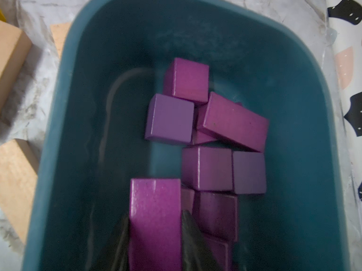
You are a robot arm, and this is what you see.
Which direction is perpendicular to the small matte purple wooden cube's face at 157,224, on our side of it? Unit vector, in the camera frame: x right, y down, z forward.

[0.31, -0.12, -0.94]

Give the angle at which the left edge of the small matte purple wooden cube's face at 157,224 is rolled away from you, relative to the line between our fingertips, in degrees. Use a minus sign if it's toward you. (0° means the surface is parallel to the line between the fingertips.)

-9

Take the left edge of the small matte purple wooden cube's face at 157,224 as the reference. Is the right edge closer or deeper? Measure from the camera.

deeper

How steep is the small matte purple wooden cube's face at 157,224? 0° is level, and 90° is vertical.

5 degrees

